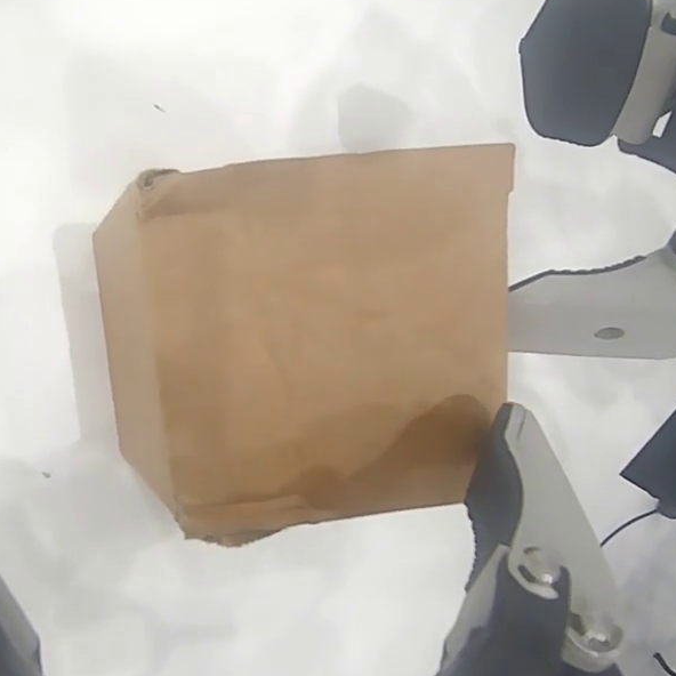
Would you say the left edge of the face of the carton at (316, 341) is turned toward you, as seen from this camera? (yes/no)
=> yes
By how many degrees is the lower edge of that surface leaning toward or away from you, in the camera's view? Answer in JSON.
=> {"direction": "away", "degrees": 3}
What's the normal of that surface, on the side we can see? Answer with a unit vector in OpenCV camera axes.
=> [0.34, 0.05, -0.94]
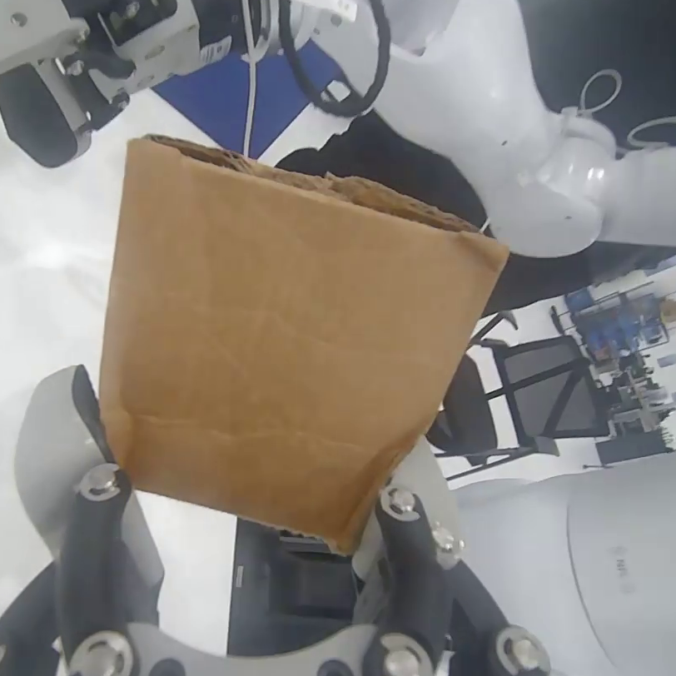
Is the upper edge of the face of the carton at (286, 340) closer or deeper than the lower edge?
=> closer
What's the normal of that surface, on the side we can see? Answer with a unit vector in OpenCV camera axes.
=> [0.15, 0.20, -0.97]
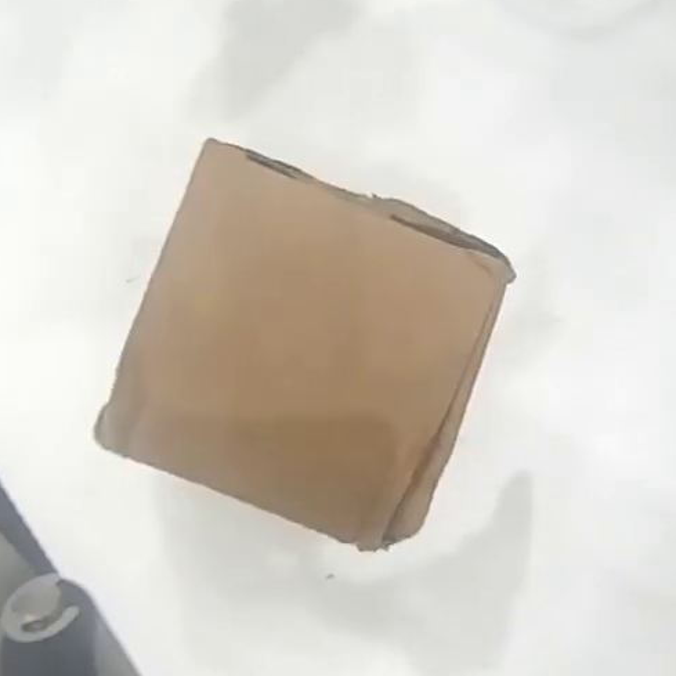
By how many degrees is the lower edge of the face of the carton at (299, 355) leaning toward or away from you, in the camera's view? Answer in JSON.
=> {"direction": "toward", "degrees": 6}
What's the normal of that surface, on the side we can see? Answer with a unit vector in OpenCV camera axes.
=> [-0.06, -0.13, -0.99]
